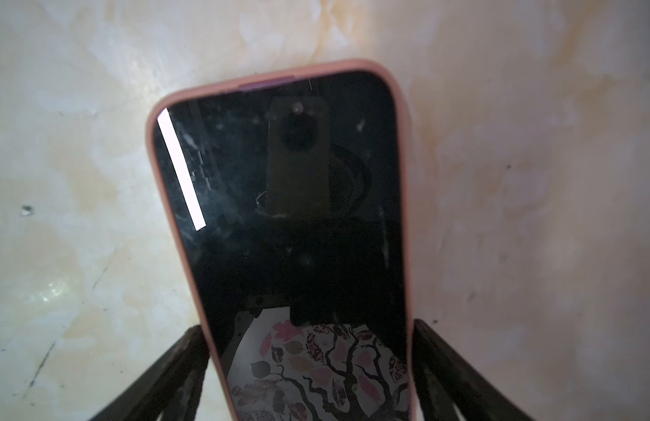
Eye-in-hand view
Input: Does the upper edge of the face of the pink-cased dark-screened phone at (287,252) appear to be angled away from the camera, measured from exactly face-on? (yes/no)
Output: No
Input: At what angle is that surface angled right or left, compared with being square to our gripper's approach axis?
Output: 0°
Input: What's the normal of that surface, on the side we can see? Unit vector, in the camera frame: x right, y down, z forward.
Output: x=0.09, y=0.29, z=-0.95
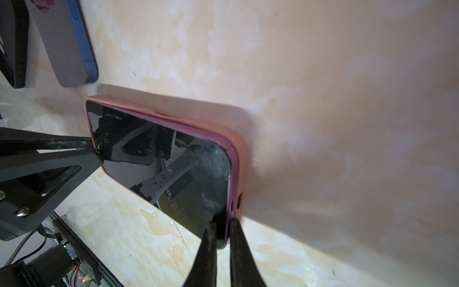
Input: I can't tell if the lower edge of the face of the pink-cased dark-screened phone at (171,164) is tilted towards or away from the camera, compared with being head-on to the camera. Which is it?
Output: Away from the camera
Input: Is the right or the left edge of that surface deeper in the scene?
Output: The left edge
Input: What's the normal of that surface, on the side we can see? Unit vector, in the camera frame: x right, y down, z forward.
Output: x=-0.47, y=0.30, z=-0.83
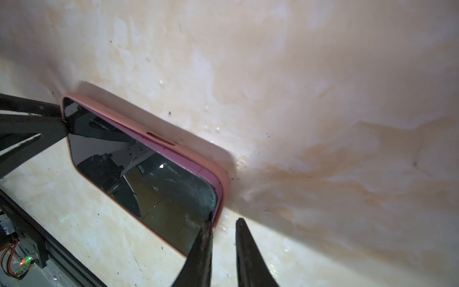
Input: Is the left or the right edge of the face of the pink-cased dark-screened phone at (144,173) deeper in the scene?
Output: The left edge
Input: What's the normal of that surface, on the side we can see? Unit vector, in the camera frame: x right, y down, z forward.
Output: x=-0.36, y=0.33, z=-0.87
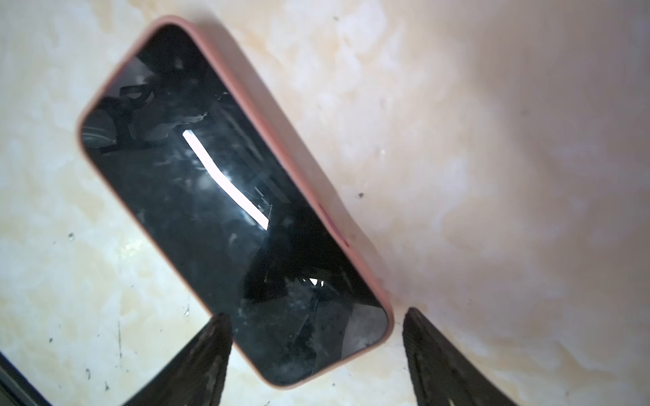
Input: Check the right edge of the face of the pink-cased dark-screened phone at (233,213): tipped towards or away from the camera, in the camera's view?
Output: Towards the camera
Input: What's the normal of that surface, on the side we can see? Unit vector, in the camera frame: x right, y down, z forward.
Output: x=-0.12, y=0.27, z=-0.95
